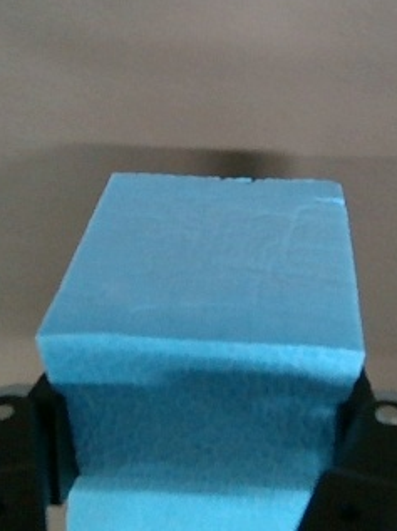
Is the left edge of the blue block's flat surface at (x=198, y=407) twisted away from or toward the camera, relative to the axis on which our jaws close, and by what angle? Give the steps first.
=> Normal (right, down, forward): x=-0.09, y=0.58, z=-0.81
Line between the fingertips: x=1.00, y=-0.01, z=-0.09
Result: 1 degree away.
